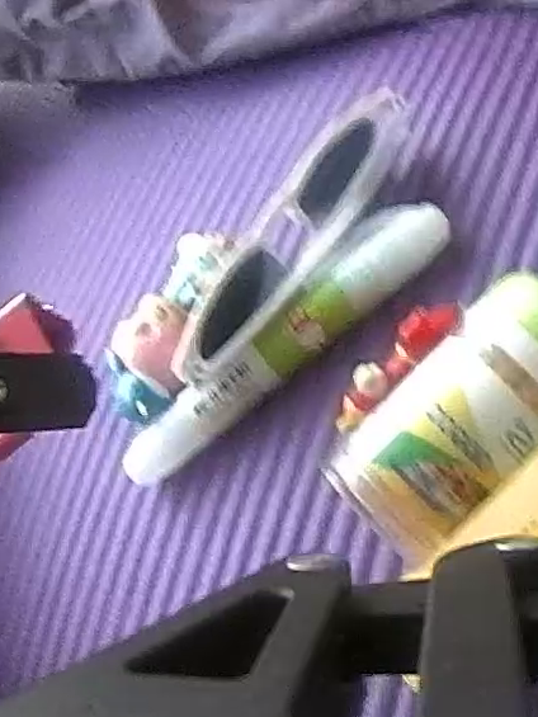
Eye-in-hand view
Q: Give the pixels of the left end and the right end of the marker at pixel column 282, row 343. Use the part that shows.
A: column 134, row 485 and column 438, row 207
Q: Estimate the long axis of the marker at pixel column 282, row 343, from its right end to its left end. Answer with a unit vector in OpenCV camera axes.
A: (-0.75, 0.65, 0.13)
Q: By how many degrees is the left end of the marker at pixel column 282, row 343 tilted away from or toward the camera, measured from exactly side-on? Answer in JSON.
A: {"direction": "away", "degrees": 7}
